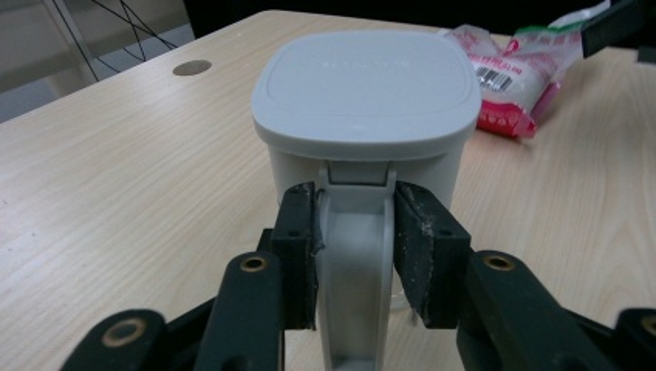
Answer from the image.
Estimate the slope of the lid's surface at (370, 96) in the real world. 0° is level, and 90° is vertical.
6 degrees.

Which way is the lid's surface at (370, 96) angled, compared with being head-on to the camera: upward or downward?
Up.

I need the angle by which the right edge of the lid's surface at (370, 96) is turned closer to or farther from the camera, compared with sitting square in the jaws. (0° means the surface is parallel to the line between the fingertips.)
4 degrees closer.

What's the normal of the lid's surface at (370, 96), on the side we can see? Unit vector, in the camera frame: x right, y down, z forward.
(-0.06, -0.67, -0.74)

